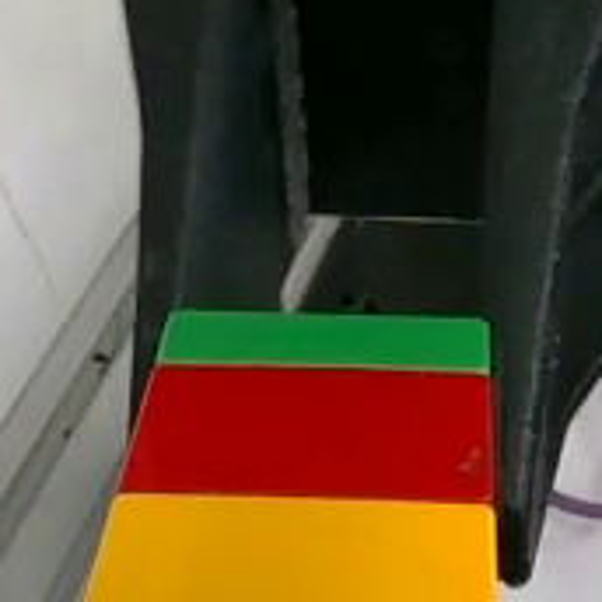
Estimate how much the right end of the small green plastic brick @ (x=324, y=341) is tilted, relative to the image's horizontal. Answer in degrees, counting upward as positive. -2
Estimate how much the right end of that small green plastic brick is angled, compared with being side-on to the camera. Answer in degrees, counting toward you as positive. 6
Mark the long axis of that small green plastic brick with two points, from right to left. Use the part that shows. (x=489, y=347) and (x=159, y=336)
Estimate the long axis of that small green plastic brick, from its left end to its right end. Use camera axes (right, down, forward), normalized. [0.99, 0.03, -0.12]
